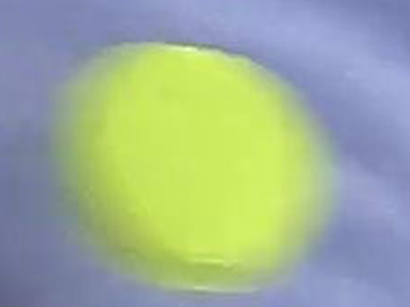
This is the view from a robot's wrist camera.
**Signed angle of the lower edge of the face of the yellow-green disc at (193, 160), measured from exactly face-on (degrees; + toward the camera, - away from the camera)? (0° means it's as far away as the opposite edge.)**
33

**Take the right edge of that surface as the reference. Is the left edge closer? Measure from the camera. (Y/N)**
Y

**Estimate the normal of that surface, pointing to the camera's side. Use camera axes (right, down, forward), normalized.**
[0.37, -0.51, -0.77]

